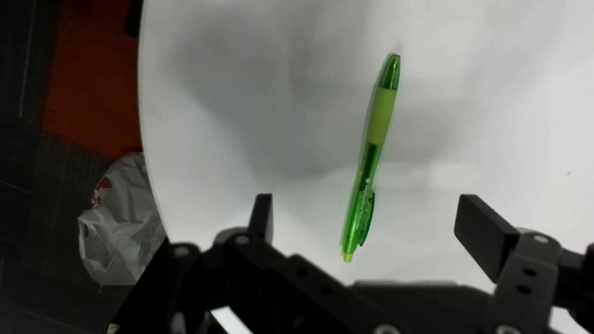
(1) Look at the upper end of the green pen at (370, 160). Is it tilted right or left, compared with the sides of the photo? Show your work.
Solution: Ends: upper (392, 54); lower (349, 263)
Result: Right
